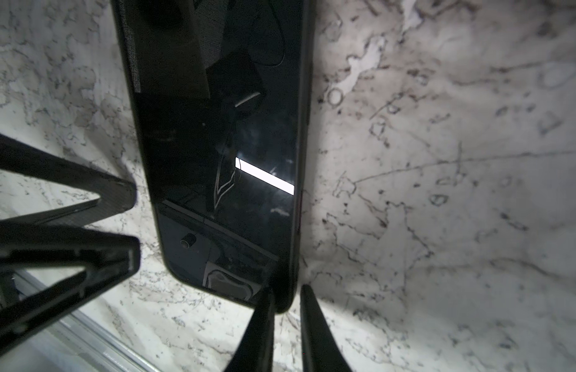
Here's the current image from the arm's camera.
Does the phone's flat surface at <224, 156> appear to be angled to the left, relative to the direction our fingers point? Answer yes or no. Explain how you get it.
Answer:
Normal (right, down, forward): x=-0.27, y=0.32, z=-0.91
Fingers: x=0.00, y=-0.48, z=0.88
Result: Yes
